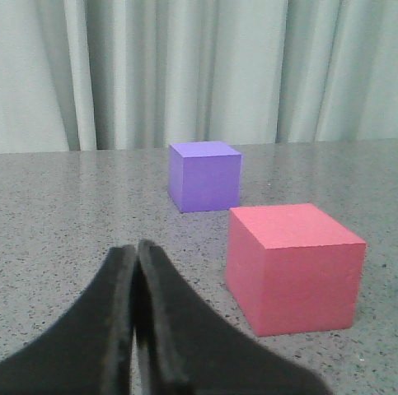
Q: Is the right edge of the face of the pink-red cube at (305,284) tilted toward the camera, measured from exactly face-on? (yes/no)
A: no
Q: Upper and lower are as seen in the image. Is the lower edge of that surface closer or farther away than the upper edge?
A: farther away
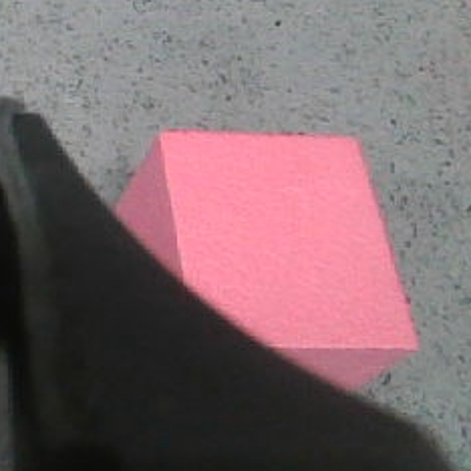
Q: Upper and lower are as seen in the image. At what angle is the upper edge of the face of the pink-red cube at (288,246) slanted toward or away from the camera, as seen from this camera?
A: 23° away
